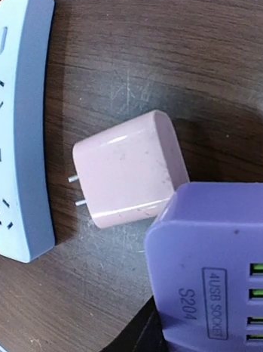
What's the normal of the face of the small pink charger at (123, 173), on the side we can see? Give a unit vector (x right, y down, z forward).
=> x=-0.48, y=0.14, z=-0.86
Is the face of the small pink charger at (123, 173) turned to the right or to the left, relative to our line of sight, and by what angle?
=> To the left by 31 degrees.
